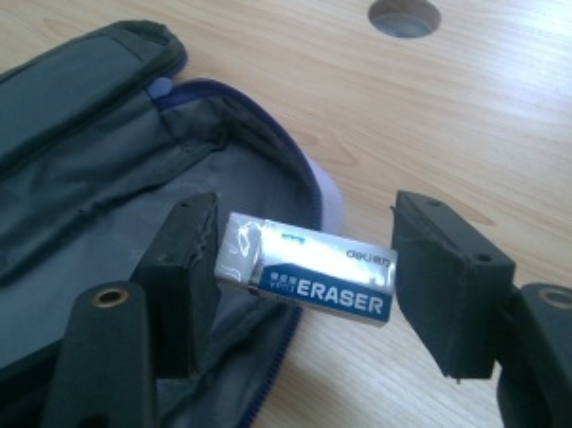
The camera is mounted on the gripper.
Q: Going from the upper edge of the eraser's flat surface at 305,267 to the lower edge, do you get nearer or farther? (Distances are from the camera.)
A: nearer
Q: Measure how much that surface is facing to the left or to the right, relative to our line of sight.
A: 0 degrees
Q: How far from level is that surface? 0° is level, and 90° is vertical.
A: 9 degrees
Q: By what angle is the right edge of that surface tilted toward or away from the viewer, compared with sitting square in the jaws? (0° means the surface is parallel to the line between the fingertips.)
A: toward by 6 degrees
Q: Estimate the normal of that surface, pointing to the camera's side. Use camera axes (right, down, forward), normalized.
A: x=-0.05, y=-0.36, z=-0.93
